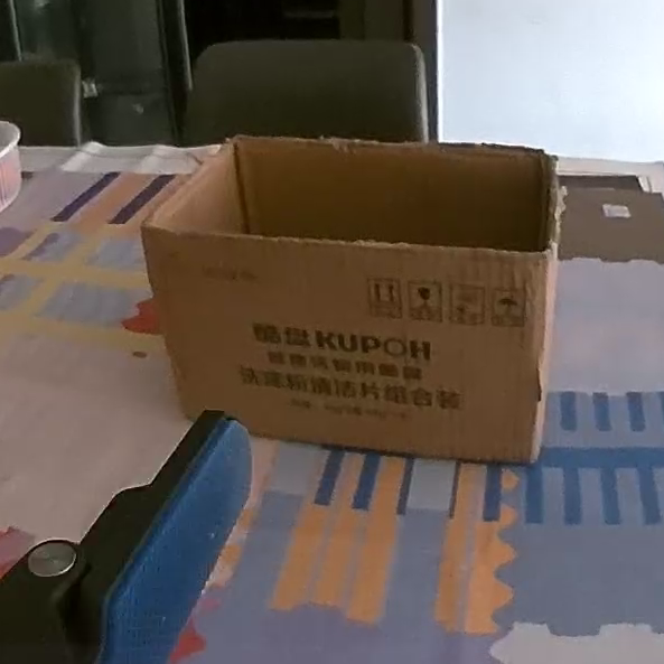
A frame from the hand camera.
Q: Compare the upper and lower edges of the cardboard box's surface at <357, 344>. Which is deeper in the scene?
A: The lower edge.
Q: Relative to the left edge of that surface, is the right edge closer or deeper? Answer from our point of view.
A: Closer.
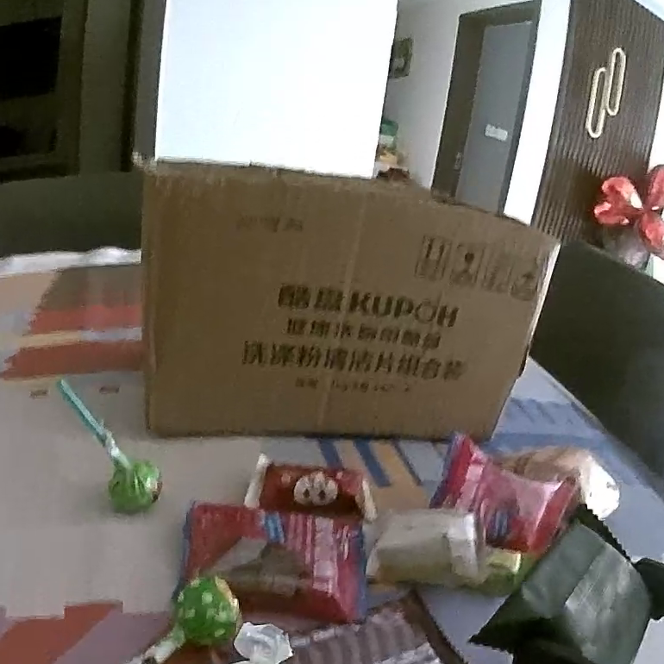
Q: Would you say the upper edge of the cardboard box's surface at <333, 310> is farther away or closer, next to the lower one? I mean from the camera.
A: Closer.
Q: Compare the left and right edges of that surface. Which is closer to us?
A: The left edge.
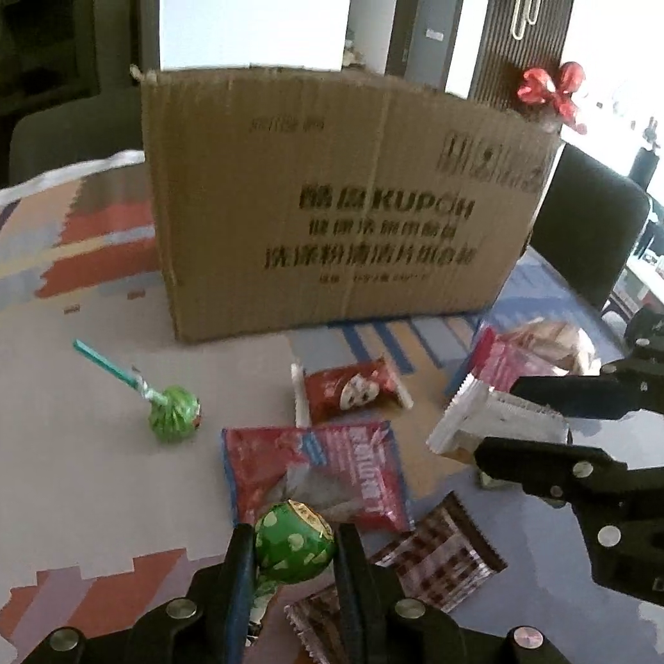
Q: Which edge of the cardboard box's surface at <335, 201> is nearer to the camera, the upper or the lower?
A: The upper edge.
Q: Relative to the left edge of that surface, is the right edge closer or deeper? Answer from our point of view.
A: Deeper.
